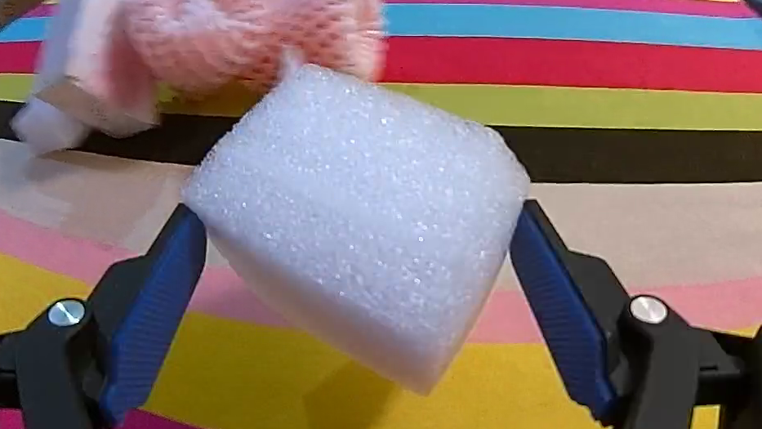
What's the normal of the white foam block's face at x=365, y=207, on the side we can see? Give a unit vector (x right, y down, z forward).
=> [-0.03, -0.46, -0.89]
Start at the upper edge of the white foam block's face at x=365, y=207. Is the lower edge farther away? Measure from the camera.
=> No
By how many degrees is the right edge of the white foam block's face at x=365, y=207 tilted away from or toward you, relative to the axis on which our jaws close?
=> 4 degrees toward
